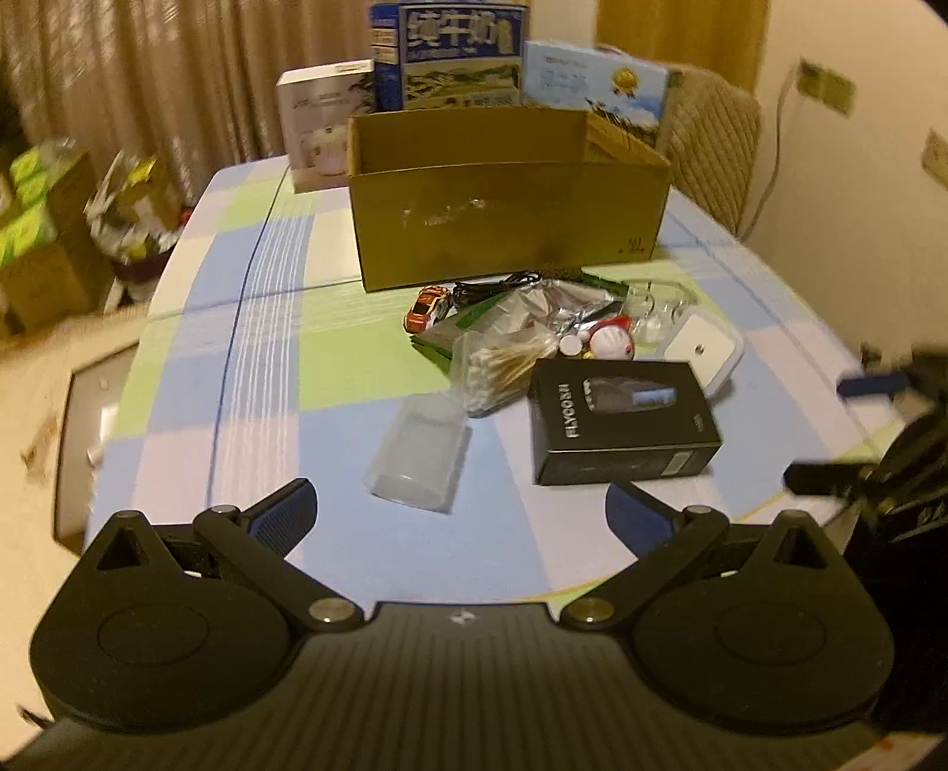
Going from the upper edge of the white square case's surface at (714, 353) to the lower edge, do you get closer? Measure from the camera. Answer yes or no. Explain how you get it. Normal (right, down, forward): [-0.56, -0.18, -0.81]
Result: yes
